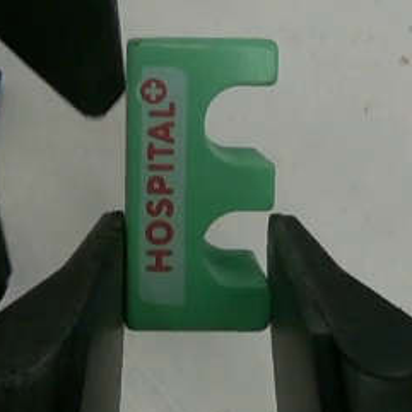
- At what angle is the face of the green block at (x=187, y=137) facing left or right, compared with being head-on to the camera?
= 3° right
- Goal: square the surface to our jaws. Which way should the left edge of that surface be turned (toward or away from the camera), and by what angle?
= turn it 5° away from the camera
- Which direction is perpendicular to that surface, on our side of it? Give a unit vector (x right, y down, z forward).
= [0.09, 0.15, -0.98]
